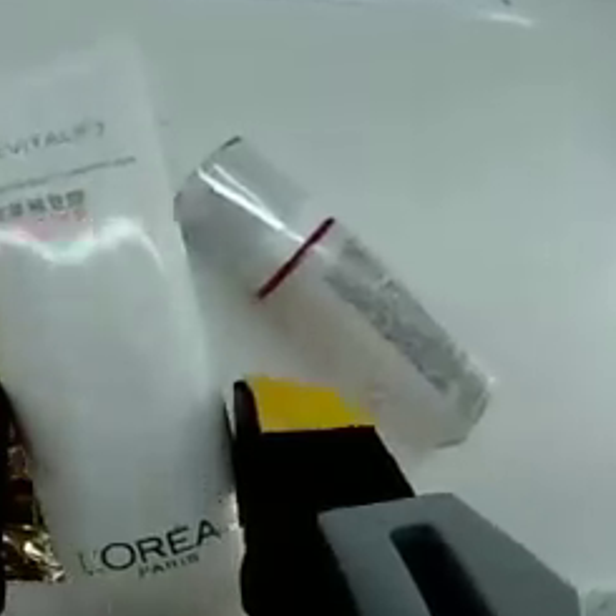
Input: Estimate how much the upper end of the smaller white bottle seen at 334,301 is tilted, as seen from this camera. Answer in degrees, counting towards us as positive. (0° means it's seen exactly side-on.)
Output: 8
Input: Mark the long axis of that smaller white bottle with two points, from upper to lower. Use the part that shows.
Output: 199,166 and 462,437
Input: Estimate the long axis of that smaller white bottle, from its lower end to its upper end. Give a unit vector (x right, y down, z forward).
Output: x=-0.70, y=-0.71, z=-0.09
